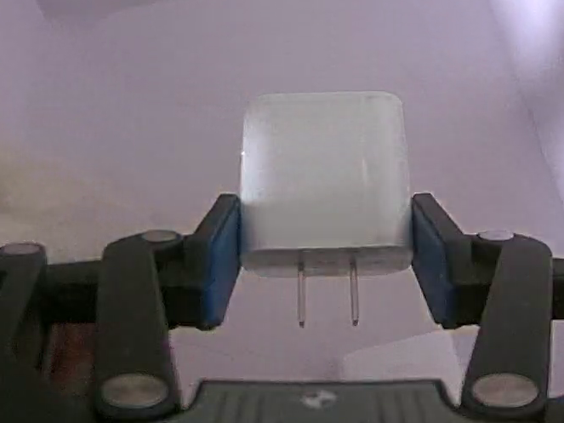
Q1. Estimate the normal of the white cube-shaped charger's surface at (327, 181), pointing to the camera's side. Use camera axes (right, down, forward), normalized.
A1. (-0.09, -0.41, -0.91)

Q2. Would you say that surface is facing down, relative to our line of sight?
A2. no

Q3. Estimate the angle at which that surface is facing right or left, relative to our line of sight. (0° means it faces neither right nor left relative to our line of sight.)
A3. 2 degrees left

